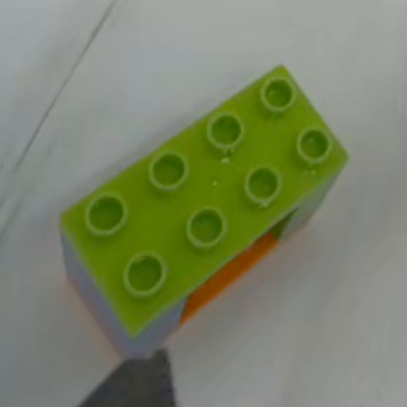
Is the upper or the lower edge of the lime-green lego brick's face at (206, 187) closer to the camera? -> lower
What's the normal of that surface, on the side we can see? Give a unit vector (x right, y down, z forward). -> x=0.06, y=-0.29, z=-0.96
